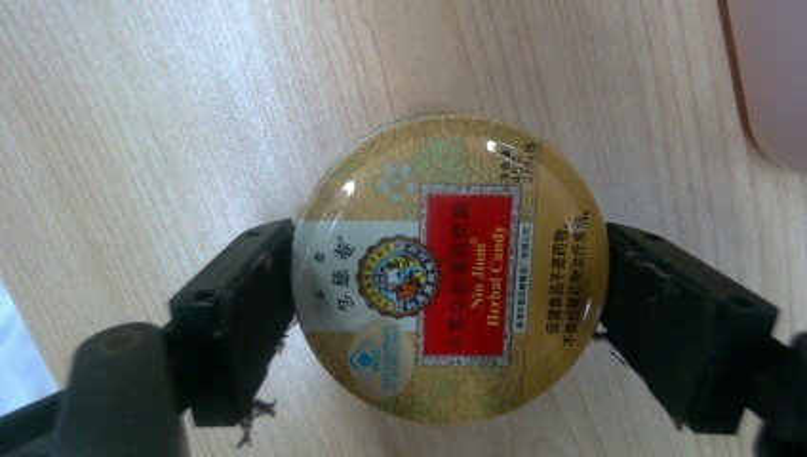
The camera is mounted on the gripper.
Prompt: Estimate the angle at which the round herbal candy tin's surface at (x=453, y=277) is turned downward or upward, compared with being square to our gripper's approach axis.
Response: 8° up

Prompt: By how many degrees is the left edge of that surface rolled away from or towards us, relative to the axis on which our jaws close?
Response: 1° away

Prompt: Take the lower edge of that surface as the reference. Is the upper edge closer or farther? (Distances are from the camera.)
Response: Closer

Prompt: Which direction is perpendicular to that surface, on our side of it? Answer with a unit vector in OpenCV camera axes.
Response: [0.00, 0.17, -0.98]

